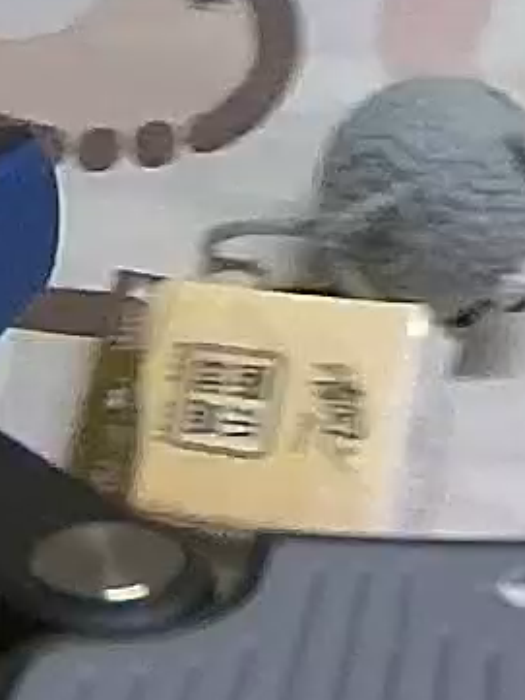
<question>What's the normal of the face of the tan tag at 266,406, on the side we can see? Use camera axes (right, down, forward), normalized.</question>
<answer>(-0.27, -0.11, -0.96)</answer>
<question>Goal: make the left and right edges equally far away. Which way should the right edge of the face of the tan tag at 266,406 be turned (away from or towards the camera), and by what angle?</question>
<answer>Turn it 15° away from the camera</answer>
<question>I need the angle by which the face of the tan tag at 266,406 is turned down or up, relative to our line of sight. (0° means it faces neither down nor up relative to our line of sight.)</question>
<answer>4° up</answer>
